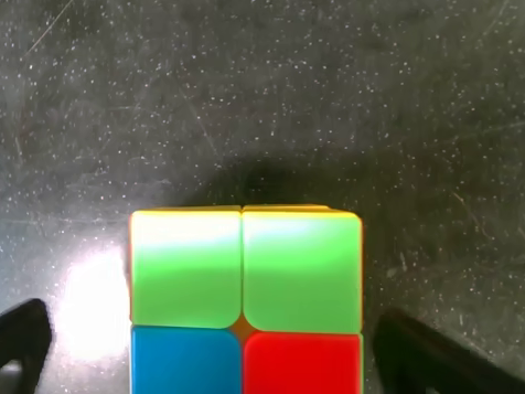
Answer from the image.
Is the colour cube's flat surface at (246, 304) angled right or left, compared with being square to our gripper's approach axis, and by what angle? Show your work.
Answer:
Normal (right, down, forward): [0.04, -0.01, -1.00]
Fingers: [-0.10, -0.47, 0.88]
Result: 6° left
